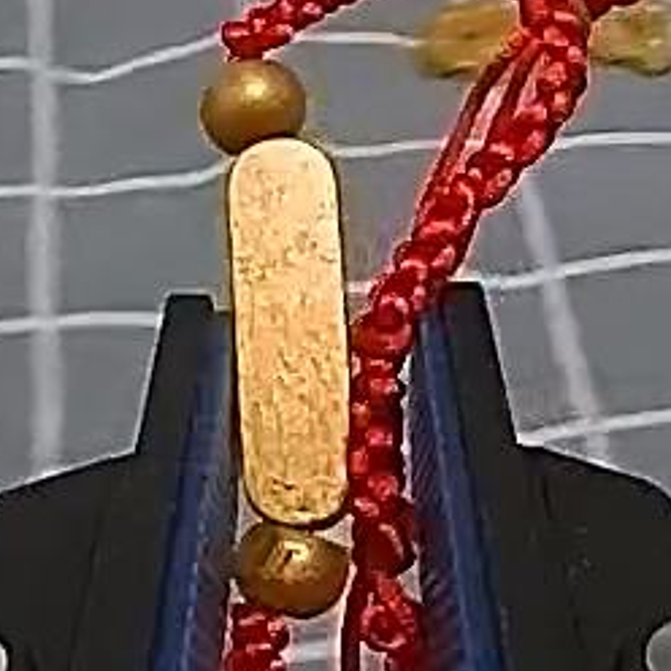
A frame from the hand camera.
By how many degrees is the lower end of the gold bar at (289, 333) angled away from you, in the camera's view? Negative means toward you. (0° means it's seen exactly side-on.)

-32

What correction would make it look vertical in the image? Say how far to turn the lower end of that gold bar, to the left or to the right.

0°

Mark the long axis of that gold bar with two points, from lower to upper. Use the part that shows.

(289, 527) and (288, 138)

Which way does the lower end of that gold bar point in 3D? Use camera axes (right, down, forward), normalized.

x=0.02, y=0.85, z=-0.52

